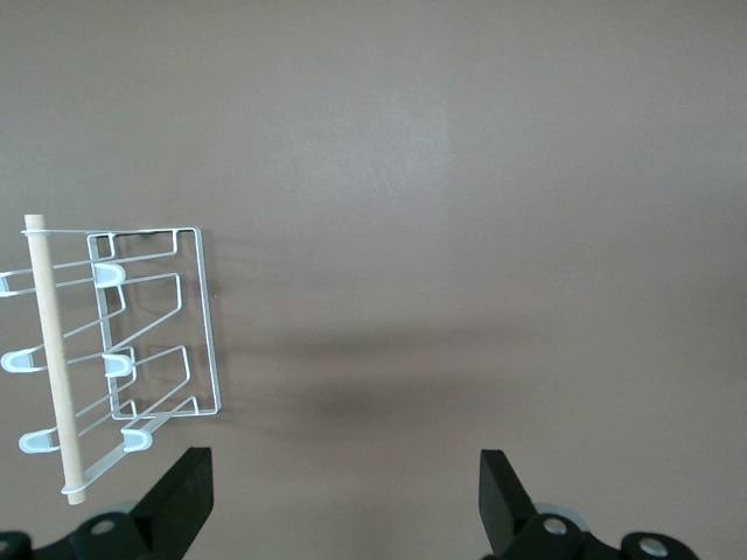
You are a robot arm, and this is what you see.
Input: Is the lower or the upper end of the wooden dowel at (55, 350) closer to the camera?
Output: the upper end
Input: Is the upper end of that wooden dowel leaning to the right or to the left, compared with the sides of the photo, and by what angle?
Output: 9 degrees to the left
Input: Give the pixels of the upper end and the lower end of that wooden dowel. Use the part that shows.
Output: (33, 215) and (76, 487)
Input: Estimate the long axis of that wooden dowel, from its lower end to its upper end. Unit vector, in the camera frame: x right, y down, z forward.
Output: [-0.07, -0.99, -0.11]
